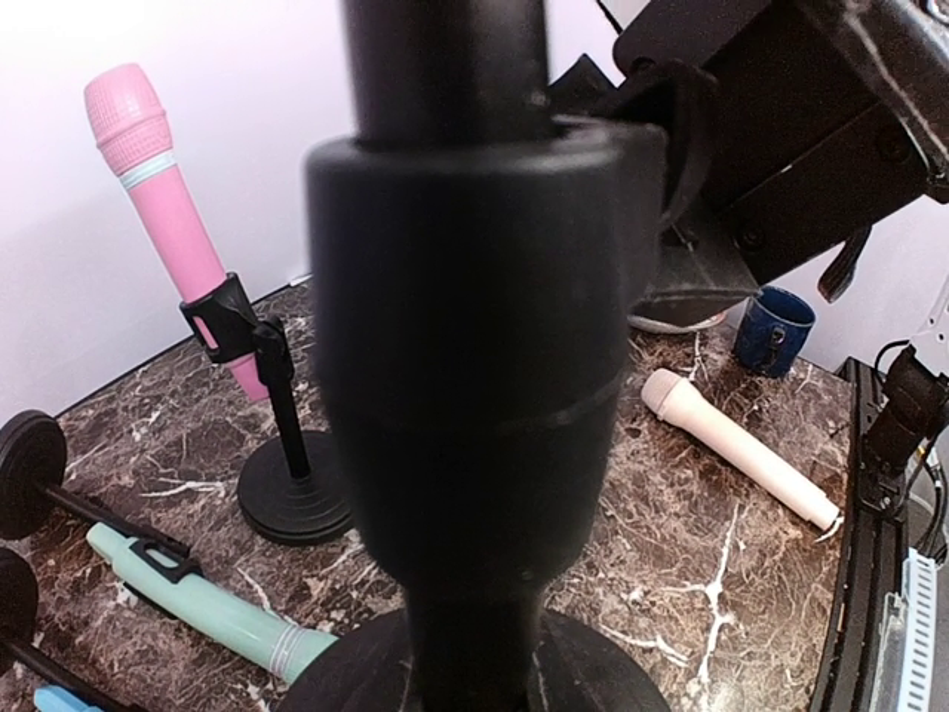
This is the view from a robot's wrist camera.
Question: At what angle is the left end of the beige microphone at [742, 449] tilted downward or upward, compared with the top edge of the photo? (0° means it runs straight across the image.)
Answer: 37° up

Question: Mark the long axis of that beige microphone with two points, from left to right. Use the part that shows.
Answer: [647, 379] and [835, 521]

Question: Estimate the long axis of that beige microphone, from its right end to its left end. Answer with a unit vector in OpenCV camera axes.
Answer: (-0.67, -0.54, 0.51)

